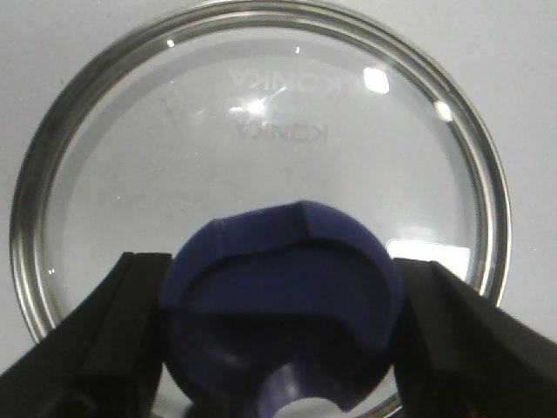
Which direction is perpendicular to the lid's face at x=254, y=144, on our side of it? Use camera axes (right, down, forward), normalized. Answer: (0.03, 0.20, -0.98)
